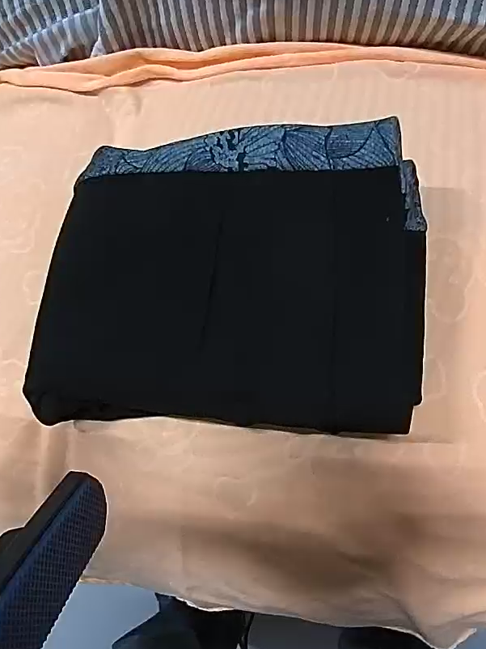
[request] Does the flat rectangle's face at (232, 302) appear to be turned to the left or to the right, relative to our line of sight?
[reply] left
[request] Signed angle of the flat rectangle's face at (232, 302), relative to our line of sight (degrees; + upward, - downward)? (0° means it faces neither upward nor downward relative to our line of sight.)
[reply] 14
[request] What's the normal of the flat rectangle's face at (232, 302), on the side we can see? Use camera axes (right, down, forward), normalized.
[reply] [-0.29, -0.19, -0.94]
